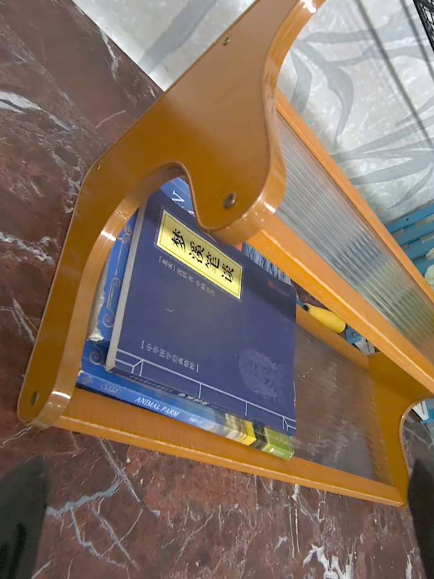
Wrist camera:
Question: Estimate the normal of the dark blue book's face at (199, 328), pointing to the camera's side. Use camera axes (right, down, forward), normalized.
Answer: [0.73, -0.29, -0.61]

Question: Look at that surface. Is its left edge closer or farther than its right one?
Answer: closer

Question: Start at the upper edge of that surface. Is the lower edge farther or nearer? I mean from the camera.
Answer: nearer

